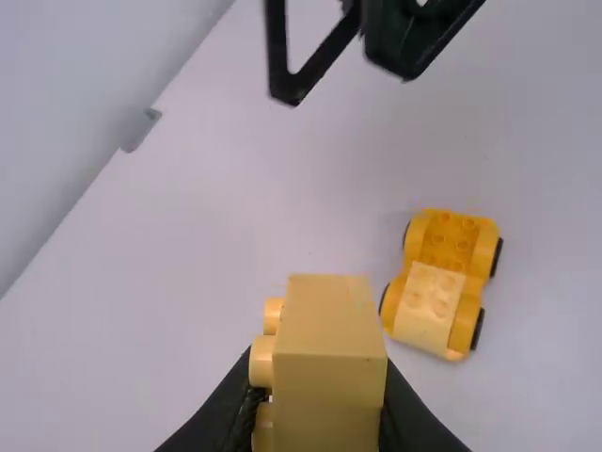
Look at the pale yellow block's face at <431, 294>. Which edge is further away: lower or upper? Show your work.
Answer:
Normal (right, down, forward): (-0.34, -0.38, -0.86)
Result: Upper
